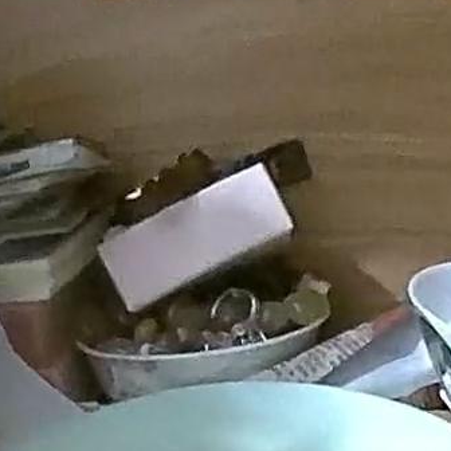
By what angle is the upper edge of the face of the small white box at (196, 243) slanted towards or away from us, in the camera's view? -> 2° away from us.
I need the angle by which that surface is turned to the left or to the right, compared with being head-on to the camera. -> 3° to the left.
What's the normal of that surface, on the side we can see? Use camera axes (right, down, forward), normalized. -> [-0.02, -0.06, -1.00]
